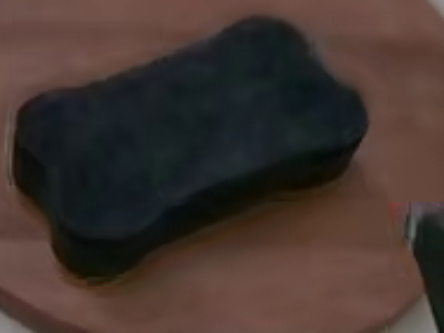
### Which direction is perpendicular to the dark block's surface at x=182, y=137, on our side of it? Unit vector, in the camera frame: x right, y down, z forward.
[0.21, -0.59, -0.78]

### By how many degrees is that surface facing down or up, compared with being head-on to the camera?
Up by 38°

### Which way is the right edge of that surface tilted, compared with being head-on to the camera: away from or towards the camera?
Away from the camera

